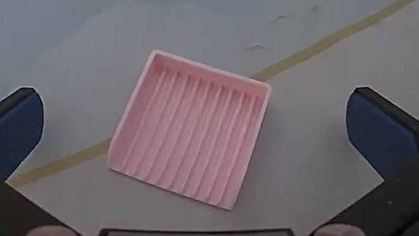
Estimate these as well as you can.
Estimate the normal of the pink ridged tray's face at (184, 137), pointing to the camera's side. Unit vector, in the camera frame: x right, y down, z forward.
(0.01, -0.32, -0.95)
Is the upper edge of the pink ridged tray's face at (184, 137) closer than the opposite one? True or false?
false
